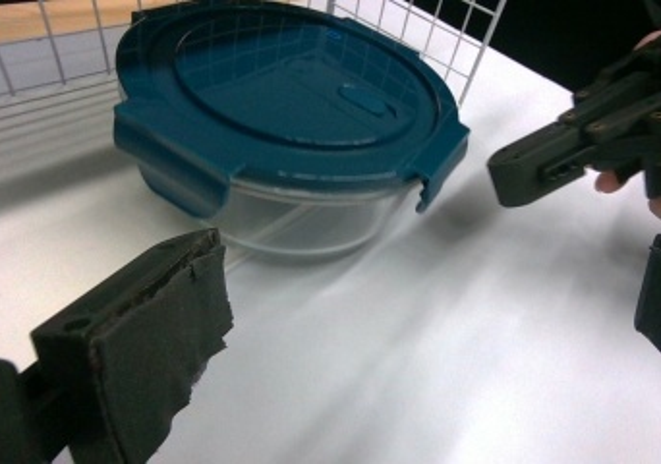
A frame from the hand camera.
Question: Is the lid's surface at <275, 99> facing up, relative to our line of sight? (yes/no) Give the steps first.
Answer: Normal (right, down, forward): x=0.16, y=-0.65, z=-0.74
Result: Yes

